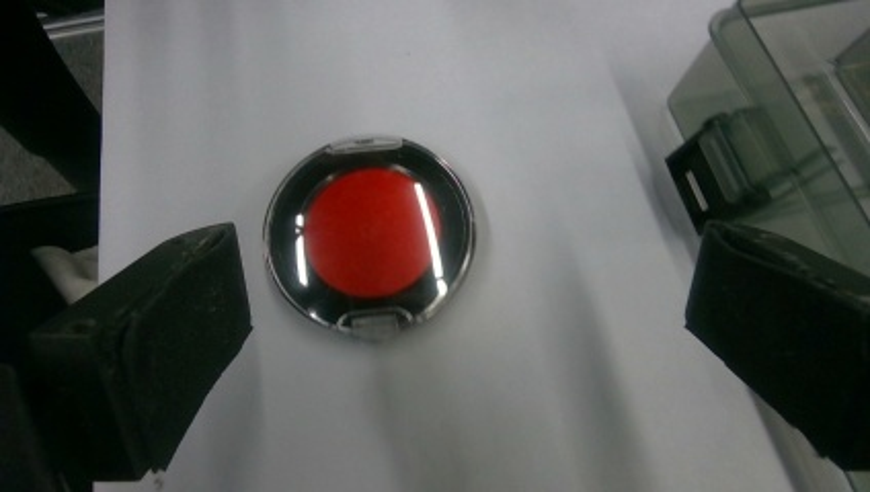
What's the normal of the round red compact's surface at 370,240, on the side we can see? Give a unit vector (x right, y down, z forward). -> (0.00, -0.30, -0.95)
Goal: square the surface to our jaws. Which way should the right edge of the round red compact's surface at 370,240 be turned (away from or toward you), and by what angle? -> 0 degrees
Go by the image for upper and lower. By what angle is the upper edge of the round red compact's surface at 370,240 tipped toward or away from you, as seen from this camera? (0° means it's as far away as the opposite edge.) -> 18 degrees away
